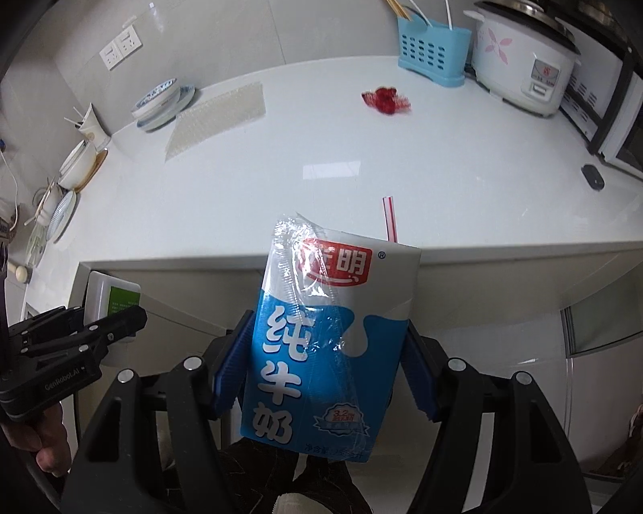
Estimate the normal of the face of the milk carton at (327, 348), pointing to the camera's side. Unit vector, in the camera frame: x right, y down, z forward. (-0.09, -0.16, -0.98)
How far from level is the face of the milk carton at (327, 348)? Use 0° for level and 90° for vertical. 16 degrees.
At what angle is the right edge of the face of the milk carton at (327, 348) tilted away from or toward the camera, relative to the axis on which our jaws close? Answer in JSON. {"direction": "toward", "degrees": 4}
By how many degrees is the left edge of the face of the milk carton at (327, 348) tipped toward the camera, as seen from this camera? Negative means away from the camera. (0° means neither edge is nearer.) -4
